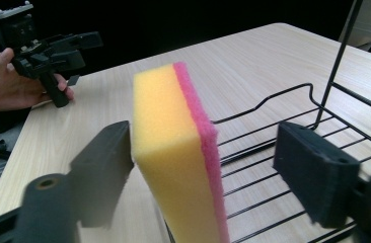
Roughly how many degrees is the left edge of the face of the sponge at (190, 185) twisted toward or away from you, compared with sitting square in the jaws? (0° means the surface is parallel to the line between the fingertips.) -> 9 degrees toward me.
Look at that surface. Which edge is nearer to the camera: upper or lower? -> The upper edge.
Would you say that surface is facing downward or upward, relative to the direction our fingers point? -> Downward.
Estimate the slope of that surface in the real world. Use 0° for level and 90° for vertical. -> 86 degrees.
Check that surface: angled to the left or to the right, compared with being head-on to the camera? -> To the right.
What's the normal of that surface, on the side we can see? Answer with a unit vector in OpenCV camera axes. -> x=0.17, y=0.55, z=-0.82
